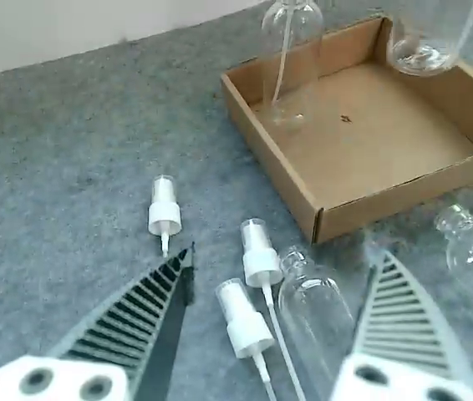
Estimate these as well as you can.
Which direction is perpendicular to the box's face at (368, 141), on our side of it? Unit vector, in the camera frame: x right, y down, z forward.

(-0.09, -0.57, -0.82)

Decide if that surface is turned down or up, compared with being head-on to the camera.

up

